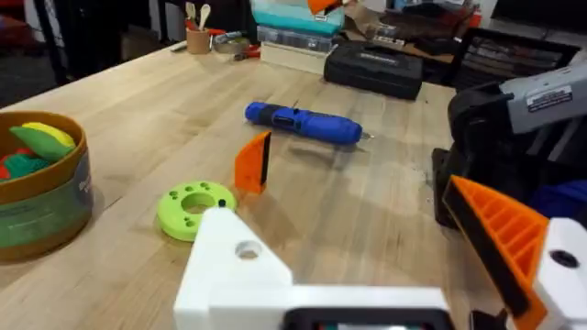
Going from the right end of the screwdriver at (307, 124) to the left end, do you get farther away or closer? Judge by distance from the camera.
Farther away
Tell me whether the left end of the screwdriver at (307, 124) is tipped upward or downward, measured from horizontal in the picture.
Upward
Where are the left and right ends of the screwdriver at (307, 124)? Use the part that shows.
(245, 109) and (370, 138)
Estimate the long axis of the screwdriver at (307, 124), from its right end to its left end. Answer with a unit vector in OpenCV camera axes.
(-0.95, -0.25, 0.20)
